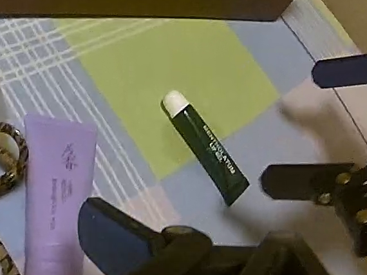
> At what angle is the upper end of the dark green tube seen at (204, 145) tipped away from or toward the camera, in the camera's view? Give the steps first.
Ends: upper (167, 93); lower (239, 198)
Axis, lower to upper (right, down, forward): x=-0.59, y=-0.80, z=0.11
Result: 4° away.
